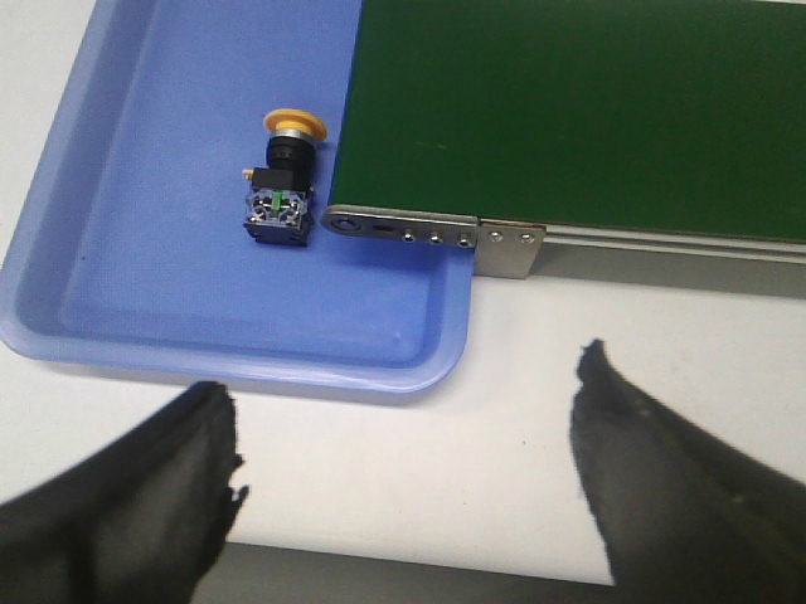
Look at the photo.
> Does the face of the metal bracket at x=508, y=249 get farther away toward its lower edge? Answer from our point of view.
yes
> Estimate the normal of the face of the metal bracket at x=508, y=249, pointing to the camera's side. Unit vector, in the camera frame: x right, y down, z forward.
(-0.08, 0.94, -0.34)
